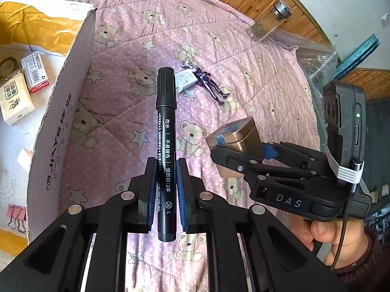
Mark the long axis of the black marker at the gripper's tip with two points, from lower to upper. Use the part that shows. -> [167, 242] and [166, 66]
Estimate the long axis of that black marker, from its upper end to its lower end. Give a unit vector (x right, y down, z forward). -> x=0.04, y=1.00, z=-0.08
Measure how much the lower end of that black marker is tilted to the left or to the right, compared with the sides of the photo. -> 1° to the right
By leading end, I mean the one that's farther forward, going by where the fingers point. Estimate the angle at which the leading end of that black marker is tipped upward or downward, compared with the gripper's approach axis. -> 61° upward
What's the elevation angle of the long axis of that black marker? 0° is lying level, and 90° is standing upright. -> 5°
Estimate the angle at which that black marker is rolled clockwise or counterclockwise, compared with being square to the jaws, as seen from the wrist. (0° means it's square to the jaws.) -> 1° counterclockwise
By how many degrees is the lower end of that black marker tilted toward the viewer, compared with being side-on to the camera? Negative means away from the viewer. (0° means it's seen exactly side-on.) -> 2
